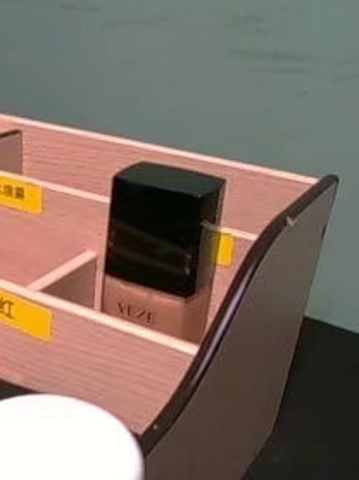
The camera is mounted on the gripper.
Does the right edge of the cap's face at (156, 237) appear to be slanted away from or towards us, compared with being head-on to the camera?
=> towards us
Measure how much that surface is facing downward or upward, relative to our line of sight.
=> downward by 18°
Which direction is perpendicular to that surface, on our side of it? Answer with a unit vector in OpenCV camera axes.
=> [-0.37, 0.29, -0.88]
